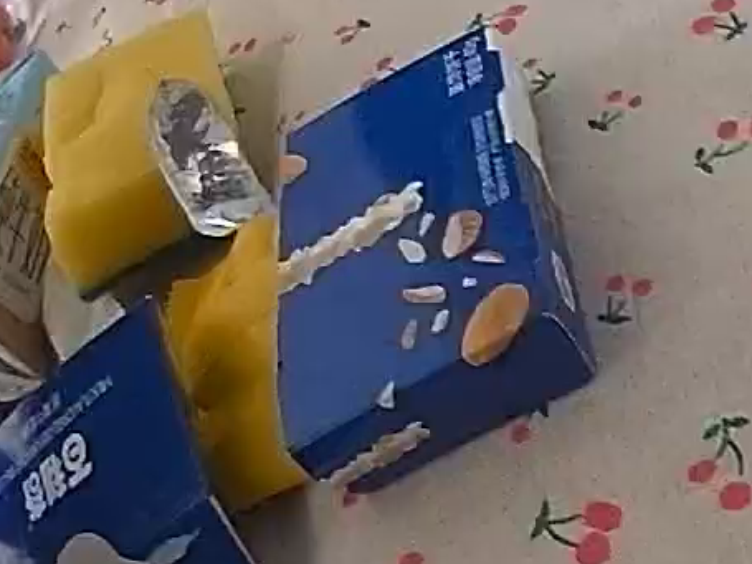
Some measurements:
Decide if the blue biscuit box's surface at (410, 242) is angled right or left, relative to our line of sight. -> left
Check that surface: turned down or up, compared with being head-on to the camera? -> up
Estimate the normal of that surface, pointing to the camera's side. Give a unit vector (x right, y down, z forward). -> [-0.55, -0.53, -0.64]
